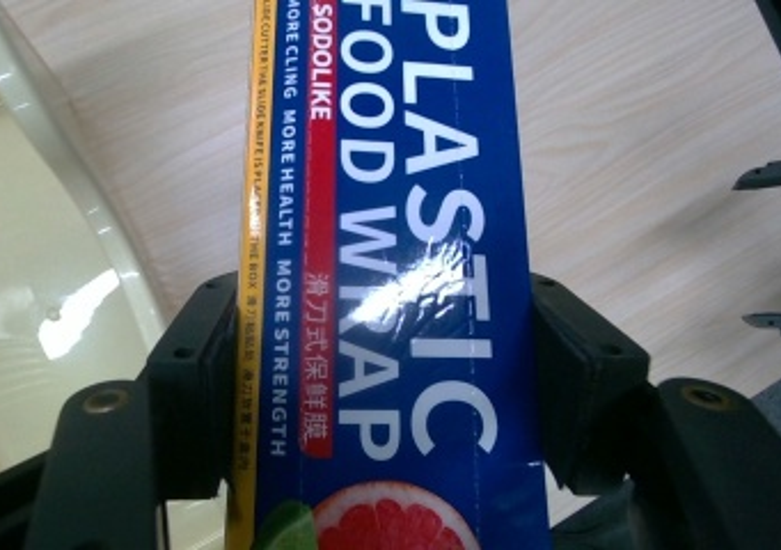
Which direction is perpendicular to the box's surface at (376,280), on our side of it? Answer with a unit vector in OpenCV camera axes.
(0.18, -0.24, -0.95)

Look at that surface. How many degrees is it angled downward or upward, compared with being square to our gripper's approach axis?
33 deg up.

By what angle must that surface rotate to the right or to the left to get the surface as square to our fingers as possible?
Turn it 4 deg left.

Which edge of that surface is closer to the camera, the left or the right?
Left.

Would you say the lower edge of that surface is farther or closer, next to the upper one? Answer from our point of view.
Closer.

